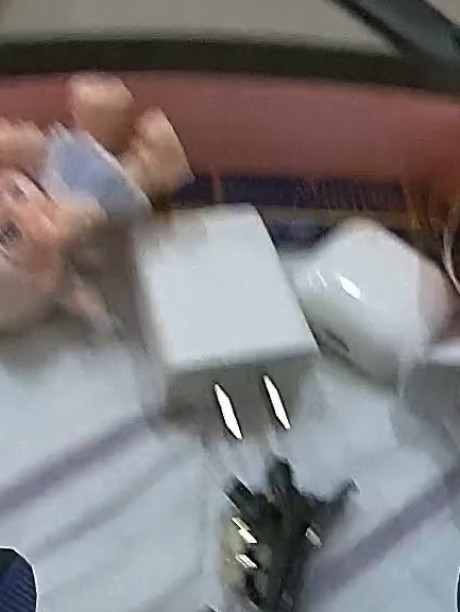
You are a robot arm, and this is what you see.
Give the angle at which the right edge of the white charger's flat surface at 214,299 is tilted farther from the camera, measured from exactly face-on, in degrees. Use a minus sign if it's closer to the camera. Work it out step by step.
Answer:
Normal (right, down, forward): (0.12, -0.60, -0.79)
Result: 7
